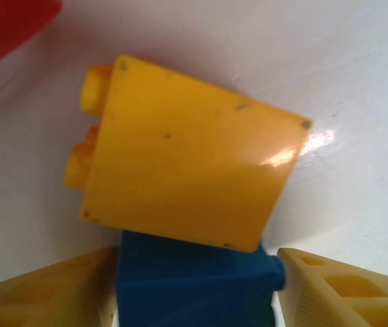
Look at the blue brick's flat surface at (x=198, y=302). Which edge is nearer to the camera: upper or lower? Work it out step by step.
Normal (right, down, forward): x=0.16, y=0.26, z=-0.95
Result: The upper edge
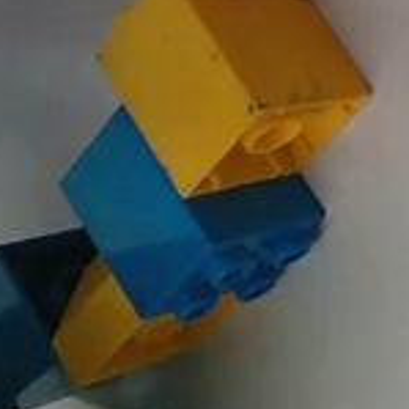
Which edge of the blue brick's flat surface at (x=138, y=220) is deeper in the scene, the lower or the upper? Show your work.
Normal (right, down, forward): x=-0.77, y=0.17, z=-0.62
Result: The lower edge
